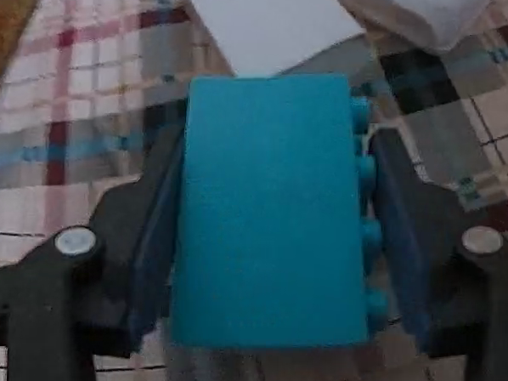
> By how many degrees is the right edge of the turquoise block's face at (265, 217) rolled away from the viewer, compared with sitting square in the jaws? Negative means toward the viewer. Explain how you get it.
Normal (right, down, forward): [-0.06, -0.35, -0.93]
Line between the fingertips: [1.00, 0.01, -0.03]
Result: -2
